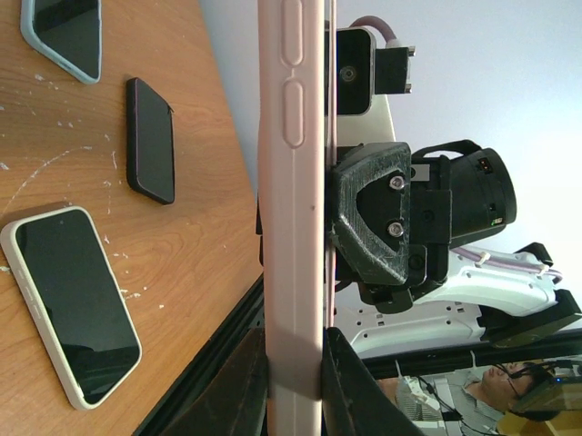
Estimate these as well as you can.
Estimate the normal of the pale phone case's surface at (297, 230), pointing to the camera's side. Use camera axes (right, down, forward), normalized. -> (0.06, 0.14, -0.99)
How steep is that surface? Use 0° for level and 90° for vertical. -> 76 deg
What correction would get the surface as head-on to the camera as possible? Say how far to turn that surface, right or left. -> Turn it 4 deg left
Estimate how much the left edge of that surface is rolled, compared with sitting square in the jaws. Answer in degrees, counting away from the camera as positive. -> -4
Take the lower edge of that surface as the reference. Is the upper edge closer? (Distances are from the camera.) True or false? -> True
